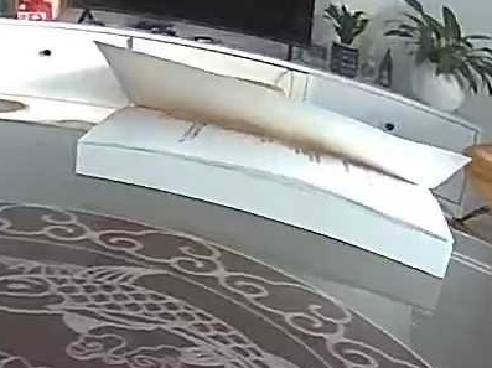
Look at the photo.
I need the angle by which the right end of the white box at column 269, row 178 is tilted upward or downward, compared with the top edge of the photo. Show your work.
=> Ends: right column 452, row 244; left column 79, row 135
Result: Downward by 16 degrees.
